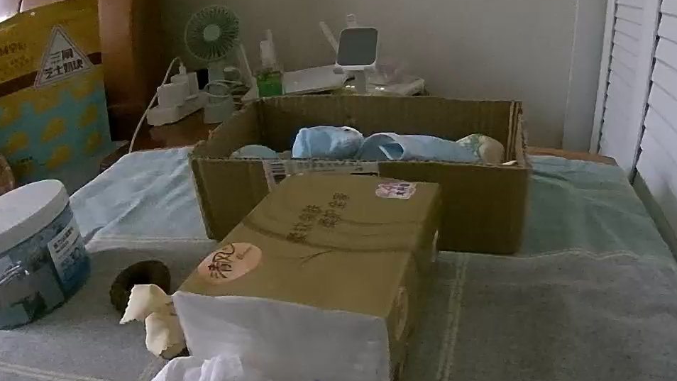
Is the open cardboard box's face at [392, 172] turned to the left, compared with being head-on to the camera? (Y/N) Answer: Y
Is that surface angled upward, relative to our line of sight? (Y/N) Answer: N
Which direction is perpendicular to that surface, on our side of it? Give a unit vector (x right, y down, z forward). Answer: [-0.25, 0.47, -0.85]
